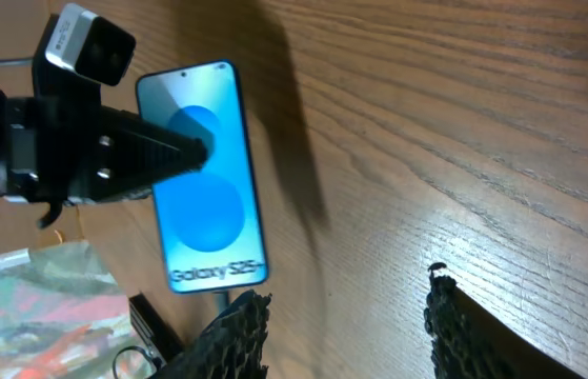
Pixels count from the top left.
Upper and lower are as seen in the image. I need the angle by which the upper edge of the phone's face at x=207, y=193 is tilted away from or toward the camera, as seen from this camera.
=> 3 degrees toward
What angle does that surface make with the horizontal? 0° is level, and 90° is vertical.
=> 38 degrees
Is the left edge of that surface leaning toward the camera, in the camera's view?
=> no
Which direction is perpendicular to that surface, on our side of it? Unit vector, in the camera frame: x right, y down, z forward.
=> [-0.20, 0.03, -0.98]
